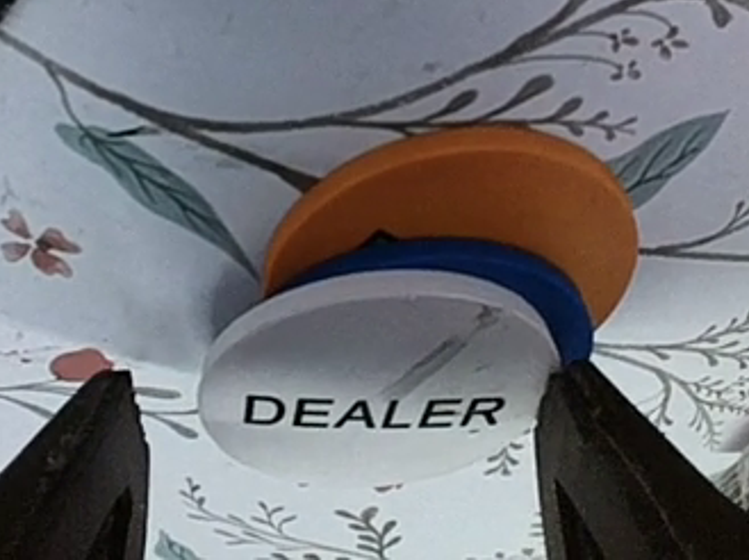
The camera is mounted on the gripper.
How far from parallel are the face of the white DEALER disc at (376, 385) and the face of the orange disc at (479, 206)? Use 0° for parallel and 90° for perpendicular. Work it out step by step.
Normal (right, down, forward): (0.06, 0.70, -0.71)
Other normal: (0.08, 0.70, -0.71)
Result: 1 degree
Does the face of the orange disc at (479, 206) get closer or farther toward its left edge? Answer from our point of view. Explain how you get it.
Normal (right, down, forward): (0.08, 0.70, -0.71)
Result: closer
